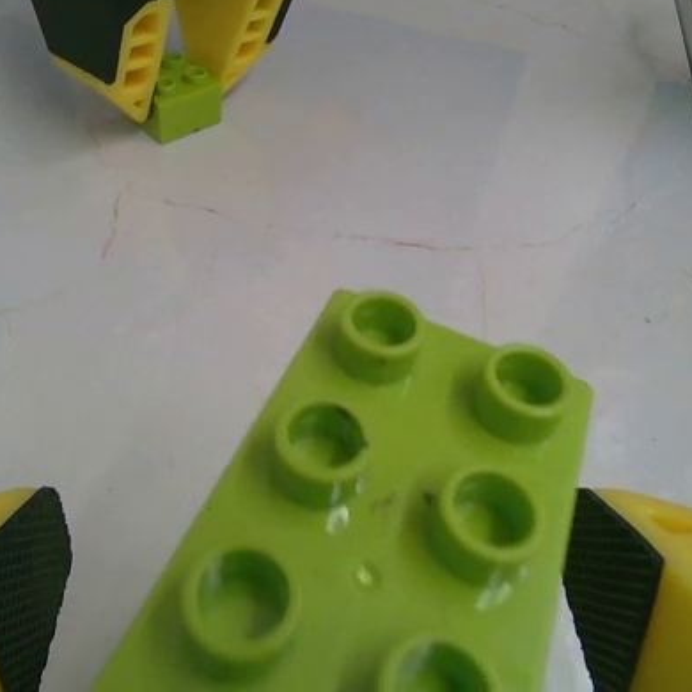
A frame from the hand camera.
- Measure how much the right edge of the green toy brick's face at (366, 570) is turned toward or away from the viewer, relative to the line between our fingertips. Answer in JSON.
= {"direction": "away", "degrees": 4}
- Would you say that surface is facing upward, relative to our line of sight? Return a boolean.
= True
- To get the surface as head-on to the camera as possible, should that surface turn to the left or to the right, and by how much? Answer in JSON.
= {"turn": "left", "degrees": 7}
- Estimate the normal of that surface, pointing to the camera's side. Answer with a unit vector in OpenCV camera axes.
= x=0.09, y=-0.65, z=-0.75
